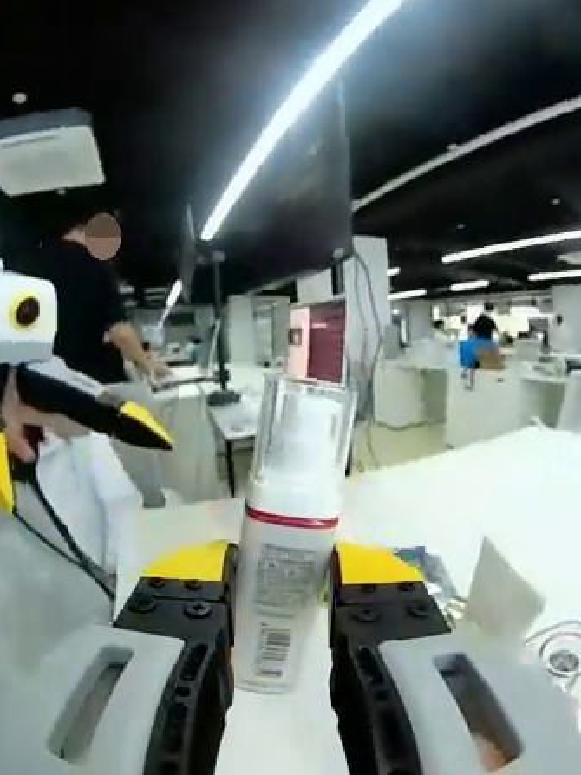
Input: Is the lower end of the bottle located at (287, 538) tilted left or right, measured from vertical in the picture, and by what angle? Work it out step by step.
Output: Ends: lower (261, 693); upper (310, 378)
Result: Left by 9 degrees
